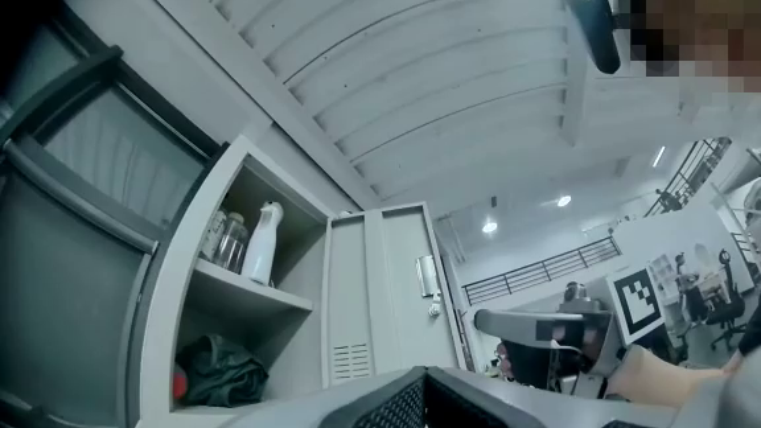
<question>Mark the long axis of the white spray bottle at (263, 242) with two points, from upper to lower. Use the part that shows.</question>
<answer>(275, 202) and (253, 282)</answer>
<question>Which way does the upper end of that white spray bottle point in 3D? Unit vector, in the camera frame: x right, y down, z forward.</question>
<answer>(-0.05, -0.71, 0.70)</answer>
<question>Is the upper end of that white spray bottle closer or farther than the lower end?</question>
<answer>farther</answer>
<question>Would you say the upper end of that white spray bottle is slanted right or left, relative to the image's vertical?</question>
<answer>right</answer>
